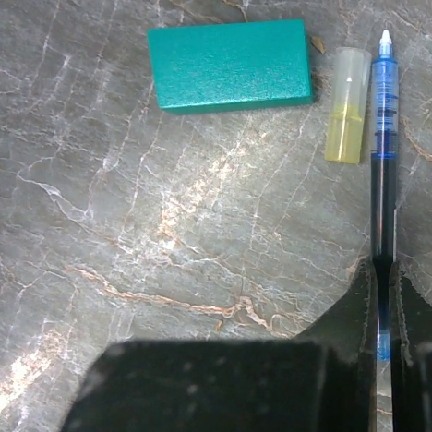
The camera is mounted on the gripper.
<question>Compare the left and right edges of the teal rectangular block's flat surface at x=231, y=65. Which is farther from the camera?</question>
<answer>left</answer>
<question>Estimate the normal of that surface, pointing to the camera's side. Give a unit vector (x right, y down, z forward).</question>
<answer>x=-0.29, y=0.11, z=-0.95</answer>
